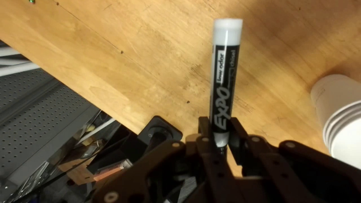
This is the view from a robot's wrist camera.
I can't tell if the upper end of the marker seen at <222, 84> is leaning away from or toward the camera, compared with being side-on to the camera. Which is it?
toward the camera
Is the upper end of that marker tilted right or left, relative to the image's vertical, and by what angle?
right by 4 degrees
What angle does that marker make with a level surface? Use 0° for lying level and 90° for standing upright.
4 degrees
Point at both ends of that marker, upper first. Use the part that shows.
<228, 18> and <218, 147>
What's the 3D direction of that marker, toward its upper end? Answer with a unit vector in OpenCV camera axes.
x=-0.01, y=-0.91, z=-0.41
